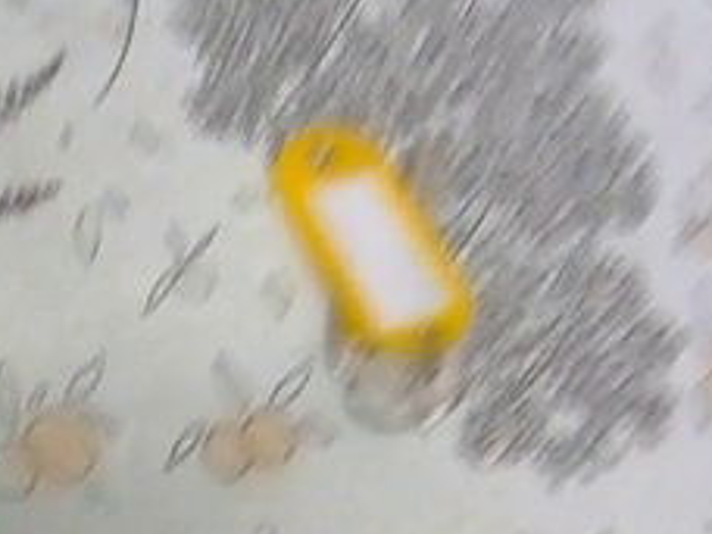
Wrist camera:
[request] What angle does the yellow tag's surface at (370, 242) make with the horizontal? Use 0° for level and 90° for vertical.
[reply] 8 degrees
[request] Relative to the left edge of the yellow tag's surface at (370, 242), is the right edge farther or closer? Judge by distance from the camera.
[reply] farther
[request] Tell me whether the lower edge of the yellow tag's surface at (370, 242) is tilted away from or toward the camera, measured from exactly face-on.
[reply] toward
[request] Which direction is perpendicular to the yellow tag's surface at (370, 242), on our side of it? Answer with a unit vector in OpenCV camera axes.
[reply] [0.35, -0.52, -0.78]
